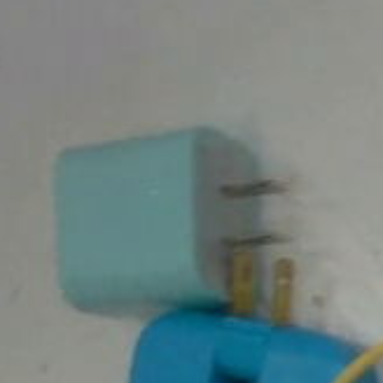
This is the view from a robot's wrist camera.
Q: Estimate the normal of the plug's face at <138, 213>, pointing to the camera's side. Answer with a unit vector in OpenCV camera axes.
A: [-0.61, -0.26, -0.75]
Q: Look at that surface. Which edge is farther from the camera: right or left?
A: left
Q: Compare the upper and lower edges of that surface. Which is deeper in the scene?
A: upper
